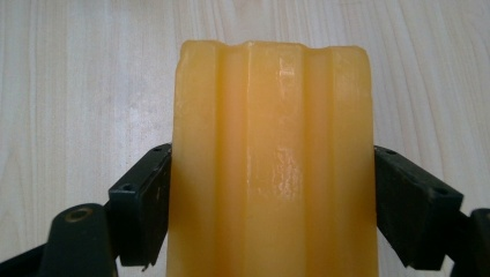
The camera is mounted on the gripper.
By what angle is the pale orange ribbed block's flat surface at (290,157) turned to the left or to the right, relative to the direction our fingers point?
to the right by 1°
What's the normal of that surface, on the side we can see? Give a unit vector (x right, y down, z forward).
x=0.02, y=-0.15, z=-0.99
